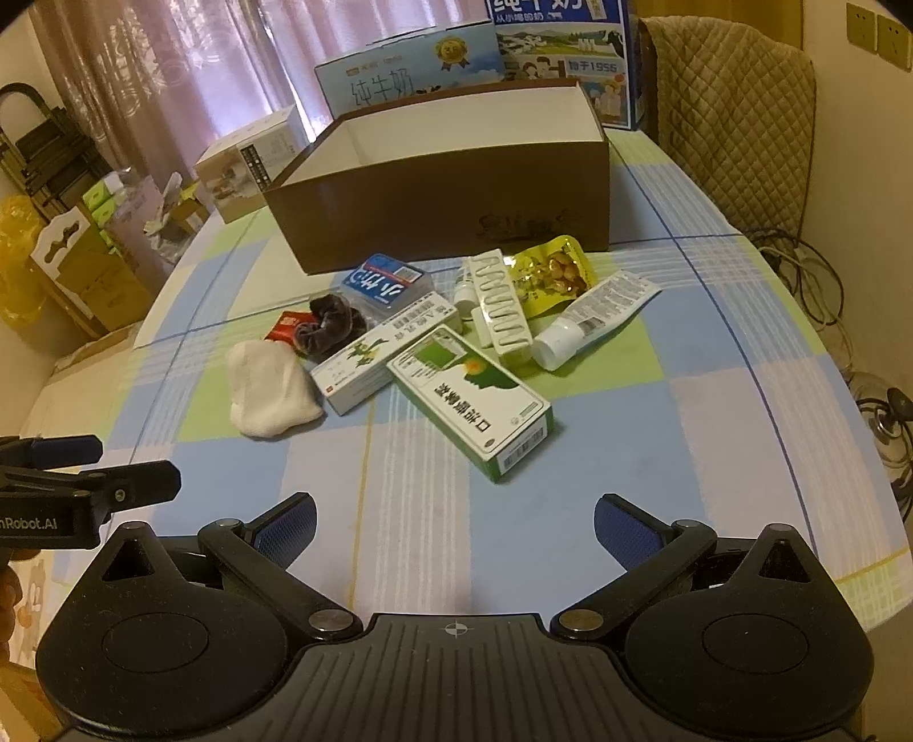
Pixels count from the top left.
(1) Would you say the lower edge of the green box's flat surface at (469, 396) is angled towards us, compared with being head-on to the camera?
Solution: Yes
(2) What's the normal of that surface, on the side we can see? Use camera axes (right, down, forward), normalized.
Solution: (-0.21, -0.63, -0.74)
